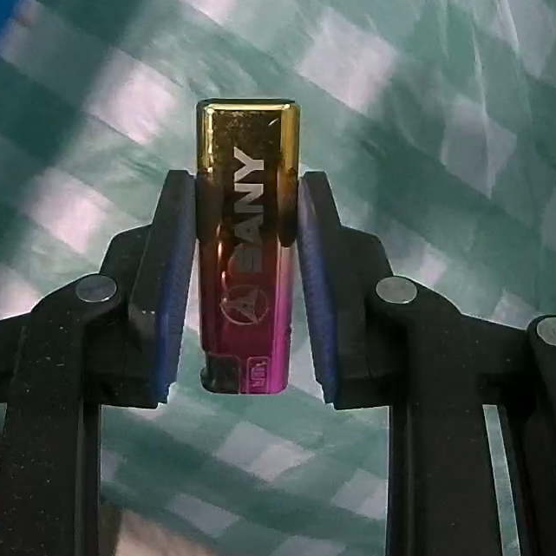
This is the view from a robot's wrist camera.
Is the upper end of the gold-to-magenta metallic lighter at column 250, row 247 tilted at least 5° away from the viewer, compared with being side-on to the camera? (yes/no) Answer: no
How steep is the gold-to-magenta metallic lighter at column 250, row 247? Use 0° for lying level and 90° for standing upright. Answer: 1°
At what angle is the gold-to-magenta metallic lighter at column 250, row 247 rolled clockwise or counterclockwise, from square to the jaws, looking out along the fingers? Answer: 1° CW
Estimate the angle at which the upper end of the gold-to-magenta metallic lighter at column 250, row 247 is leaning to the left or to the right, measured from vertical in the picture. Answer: 1° right
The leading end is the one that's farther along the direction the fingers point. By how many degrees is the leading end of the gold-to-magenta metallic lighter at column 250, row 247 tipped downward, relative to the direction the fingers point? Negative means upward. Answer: -73
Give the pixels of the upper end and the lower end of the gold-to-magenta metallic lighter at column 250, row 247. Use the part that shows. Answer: column 253, row 99 and column 246, row 395
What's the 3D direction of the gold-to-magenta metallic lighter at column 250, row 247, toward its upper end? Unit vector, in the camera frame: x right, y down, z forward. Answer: [0.03, -0.93, -0.37]
